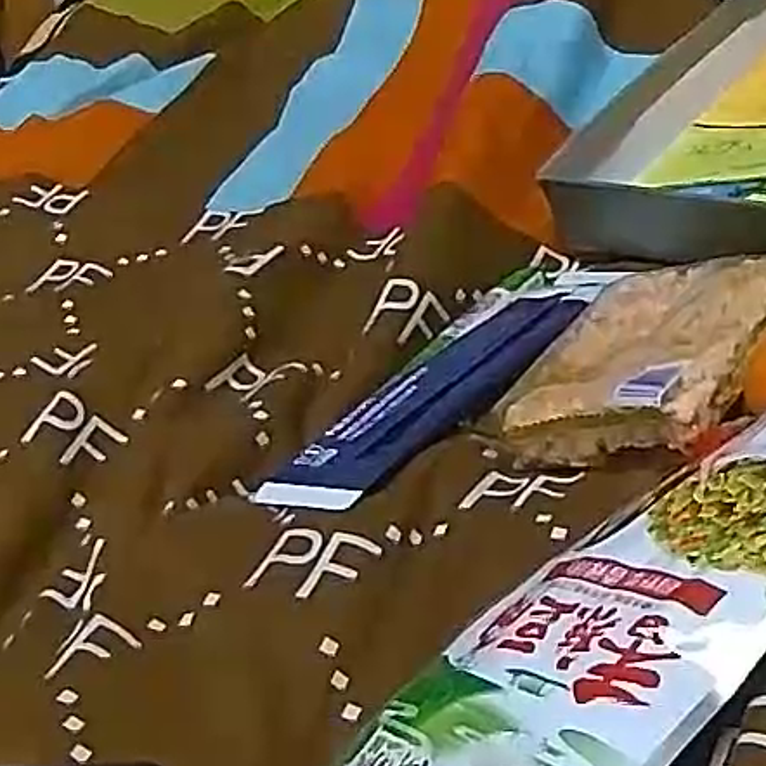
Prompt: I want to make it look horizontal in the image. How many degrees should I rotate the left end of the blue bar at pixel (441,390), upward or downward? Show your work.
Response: Ends: left (270,522); right (618,266)
Result: turn it up by 36 degrees

